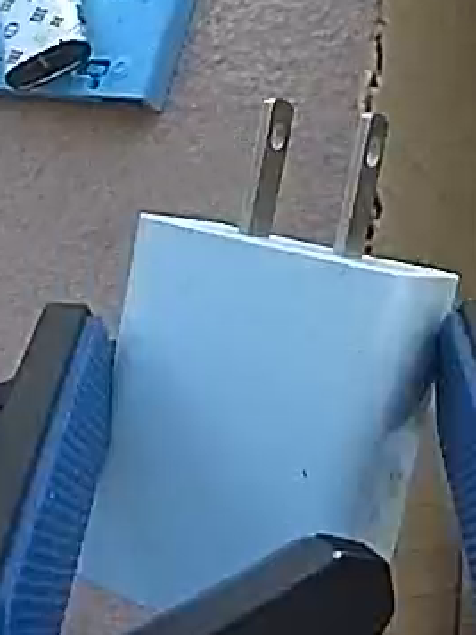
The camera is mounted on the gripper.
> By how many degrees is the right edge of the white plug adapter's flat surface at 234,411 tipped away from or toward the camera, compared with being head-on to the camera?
toward by 27°
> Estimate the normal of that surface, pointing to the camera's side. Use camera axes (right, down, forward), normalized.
x=-0.44, y=0.05, z=-0.90
